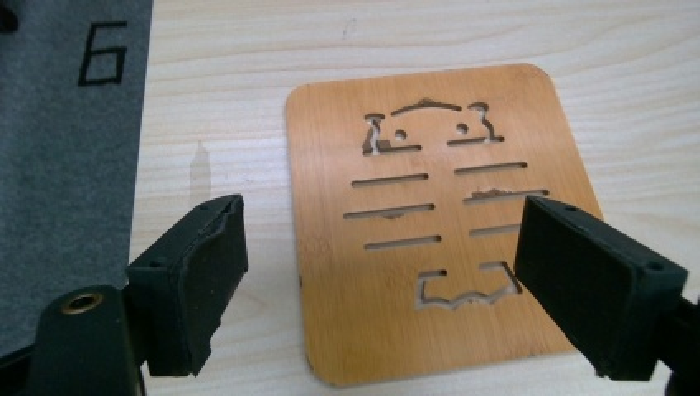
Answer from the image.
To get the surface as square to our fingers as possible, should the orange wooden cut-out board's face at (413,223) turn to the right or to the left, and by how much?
Turn it left by 2 deg.
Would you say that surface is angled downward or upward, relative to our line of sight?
Up.
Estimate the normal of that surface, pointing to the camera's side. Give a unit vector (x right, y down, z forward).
x=0.02, y=-0.33, z=-0.94
